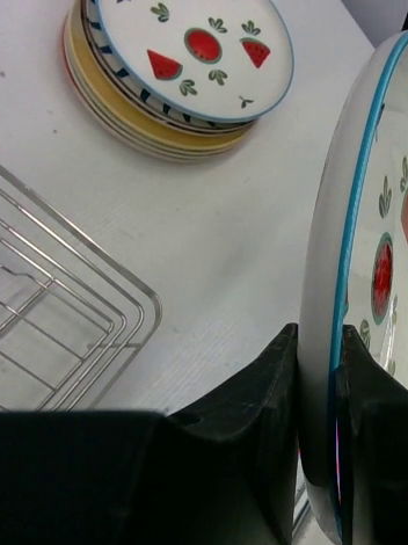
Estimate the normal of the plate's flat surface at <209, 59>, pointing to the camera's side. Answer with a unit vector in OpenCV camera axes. [0.28, -0.24, -0.93]
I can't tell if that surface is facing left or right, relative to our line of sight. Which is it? Right.
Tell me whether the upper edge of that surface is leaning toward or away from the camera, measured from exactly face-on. Away.
